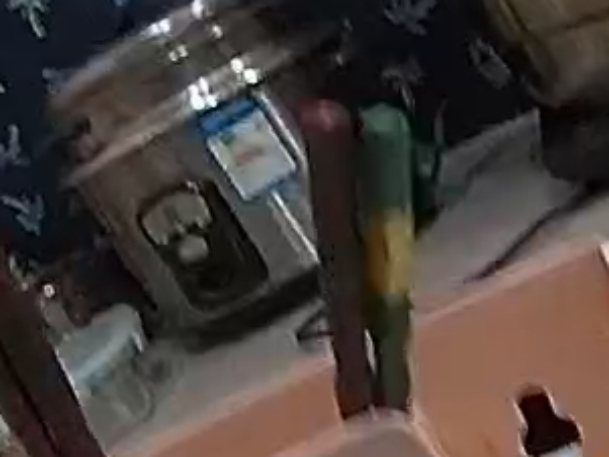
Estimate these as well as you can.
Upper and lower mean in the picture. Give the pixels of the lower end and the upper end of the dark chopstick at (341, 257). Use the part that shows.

(356, 416) and (326, 99)

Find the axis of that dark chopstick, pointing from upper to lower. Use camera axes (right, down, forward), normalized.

(0.10, 0.84, 0.53)

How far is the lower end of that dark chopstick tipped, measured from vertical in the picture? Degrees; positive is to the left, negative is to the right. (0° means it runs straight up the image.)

-5

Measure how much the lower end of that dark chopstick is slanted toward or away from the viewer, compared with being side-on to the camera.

away from the viewer by 34°

